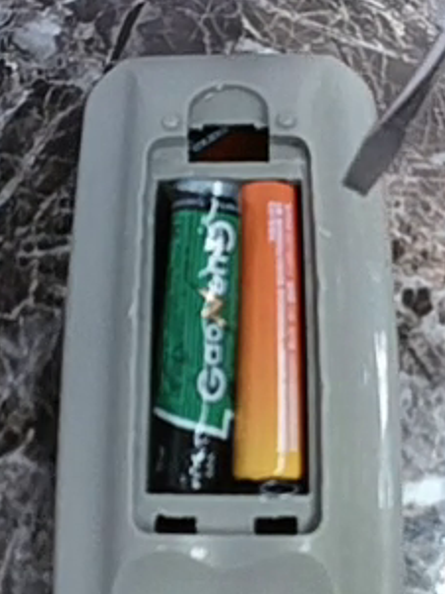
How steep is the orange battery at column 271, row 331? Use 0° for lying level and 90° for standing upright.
2°

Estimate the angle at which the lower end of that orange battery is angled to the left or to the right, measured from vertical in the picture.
2° to the left

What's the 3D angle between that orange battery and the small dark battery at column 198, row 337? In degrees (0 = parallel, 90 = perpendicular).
1°

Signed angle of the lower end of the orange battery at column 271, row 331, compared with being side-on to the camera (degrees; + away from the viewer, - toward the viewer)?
-16

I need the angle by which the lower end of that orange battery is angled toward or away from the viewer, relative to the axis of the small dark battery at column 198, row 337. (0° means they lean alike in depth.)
1° toward the viewer

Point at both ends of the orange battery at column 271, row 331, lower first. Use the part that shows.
column 264, row 481 and column 276, row 182

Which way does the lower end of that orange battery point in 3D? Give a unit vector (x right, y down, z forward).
[-0.06, 0.95, -0.30]

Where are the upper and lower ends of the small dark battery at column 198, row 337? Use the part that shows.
column 209, row 180 and column 187, row 494

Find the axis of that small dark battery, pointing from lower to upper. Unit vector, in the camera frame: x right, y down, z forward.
[0.06, -0.96, 0.28]

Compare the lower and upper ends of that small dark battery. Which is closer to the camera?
The lower end

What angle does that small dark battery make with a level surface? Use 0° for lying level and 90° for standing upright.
3°

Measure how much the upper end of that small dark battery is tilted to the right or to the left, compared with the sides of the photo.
4° to the right

